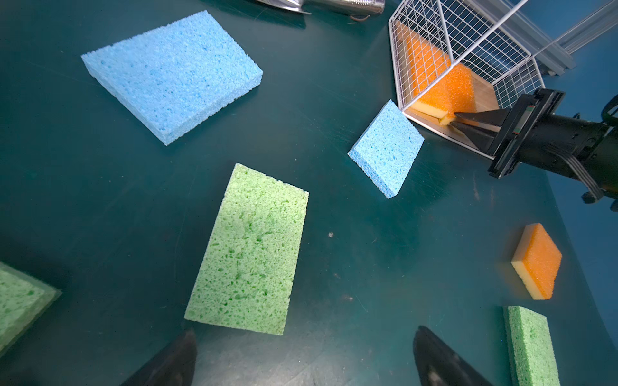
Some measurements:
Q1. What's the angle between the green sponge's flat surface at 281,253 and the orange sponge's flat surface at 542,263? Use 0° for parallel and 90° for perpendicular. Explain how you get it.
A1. Normal (right, down, forward): (0.44, -0.33, -0.84)
Other normal: (0.42, -0.31, -0.85)
Result: 1 degree

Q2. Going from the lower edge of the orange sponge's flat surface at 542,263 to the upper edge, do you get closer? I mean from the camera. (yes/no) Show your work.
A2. Normal (right, down, forward): (0.42, -0.31, -0.85)
Result: No

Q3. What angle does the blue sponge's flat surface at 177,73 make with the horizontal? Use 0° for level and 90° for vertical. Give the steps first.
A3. Normal (right, down, forward): (0.43, -0.33, -0.84)
Up: (0.42, -0.33, -0.84)
Result: 1 degree

